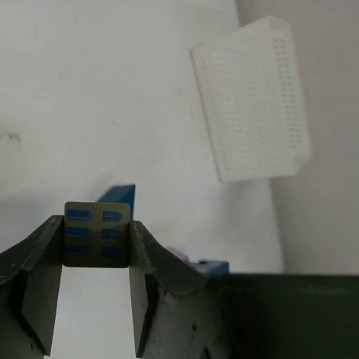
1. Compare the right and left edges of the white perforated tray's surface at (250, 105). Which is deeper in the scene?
left
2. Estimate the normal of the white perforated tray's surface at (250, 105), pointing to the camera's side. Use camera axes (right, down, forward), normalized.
(-0.47, 0.30, -0.83)
